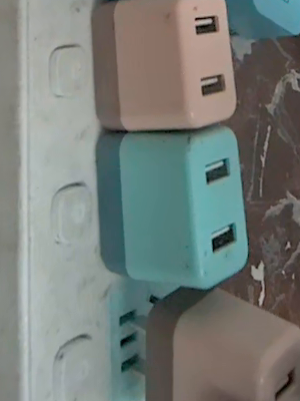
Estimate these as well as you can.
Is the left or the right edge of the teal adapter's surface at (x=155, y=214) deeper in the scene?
left
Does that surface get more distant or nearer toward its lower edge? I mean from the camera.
more distant
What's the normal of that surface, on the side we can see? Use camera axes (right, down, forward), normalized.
x=-0.69, y=0.21, z=-0.69
